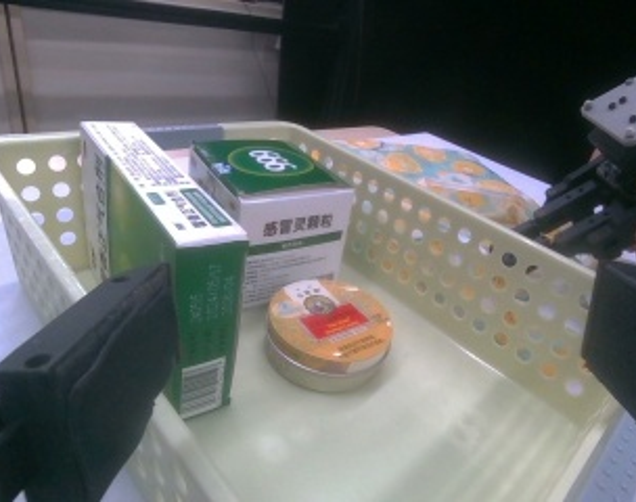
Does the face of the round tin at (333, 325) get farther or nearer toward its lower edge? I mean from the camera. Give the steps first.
Normal (right, down, forward): (0.17, -0.82, -0.55)
Result: Nearer
